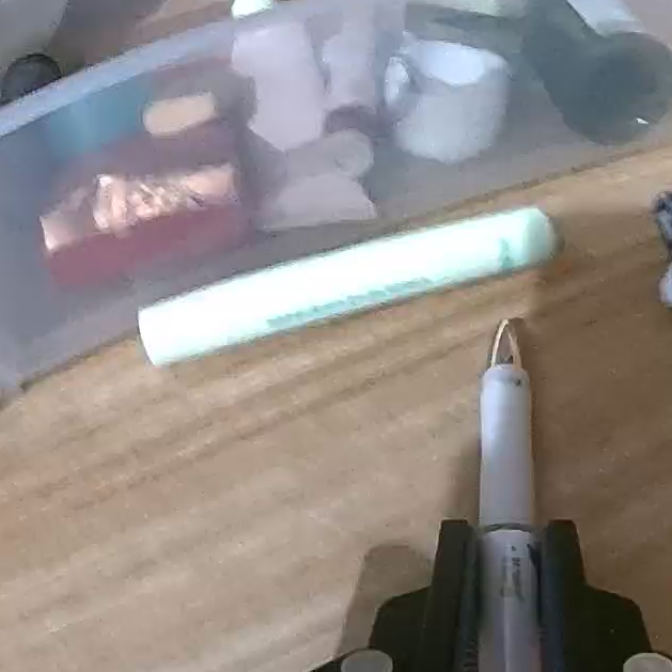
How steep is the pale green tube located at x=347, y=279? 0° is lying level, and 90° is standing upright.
2 degrees.
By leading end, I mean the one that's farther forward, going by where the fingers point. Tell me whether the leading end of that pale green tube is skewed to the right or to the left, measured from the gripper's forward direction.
Right.
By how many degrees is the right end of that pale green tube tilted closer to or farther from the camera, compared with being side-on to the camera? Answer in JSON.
{"direction": "farther", "degrees": 8}
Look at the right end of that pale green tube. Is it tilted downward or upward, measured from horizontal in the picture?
Up.
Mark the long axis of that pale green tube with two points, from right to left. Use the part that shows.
x=556, y=228 and x=141, y=339
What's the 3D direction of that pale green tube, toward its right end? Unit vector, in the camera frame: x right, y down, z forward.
x=0.96, y=-0.27, z=0.08
